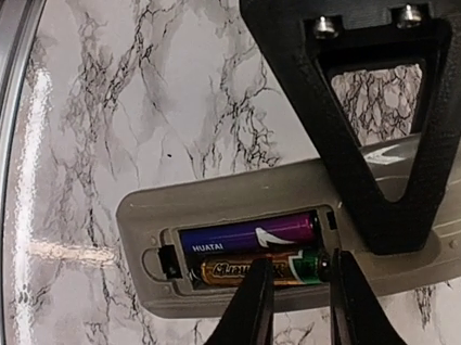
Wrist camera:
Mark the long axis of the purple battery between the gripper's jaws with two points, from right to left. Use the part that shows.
(x=317, y=227) and (x=181, y=243)
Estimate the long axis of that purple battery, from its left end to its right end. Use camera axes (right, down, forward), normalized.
[0.93, -0.16, -0.34]
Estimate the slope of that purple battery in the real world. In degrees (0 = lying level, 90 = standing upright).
36 deg.
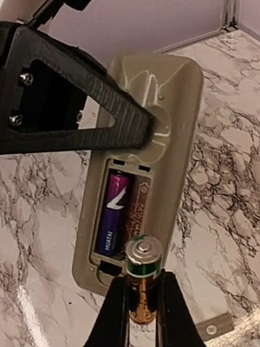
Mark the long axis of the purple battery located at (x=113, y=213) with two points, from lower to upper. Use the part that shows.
(x=105, y=255) and (x=121, y=172)
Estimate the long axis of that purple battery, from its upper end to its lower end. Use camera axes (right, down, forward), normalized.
[-0.19, 0.97, 0.14]
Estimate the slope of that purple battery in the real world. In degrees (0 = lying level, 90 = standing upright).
39 deg.
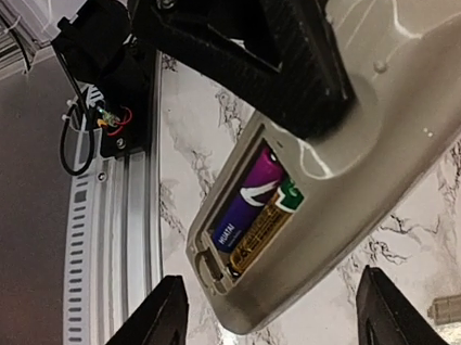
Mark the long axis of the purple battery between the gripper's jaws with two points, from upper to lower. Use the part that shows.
(x=278, y=154) and (x=219, y=249)
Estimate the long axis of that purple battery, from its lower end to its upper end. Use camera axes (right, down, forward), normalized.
[0.36, -0.68, -0.64]
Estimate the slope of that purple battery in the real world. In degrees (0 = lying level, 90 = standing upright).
46 deg.
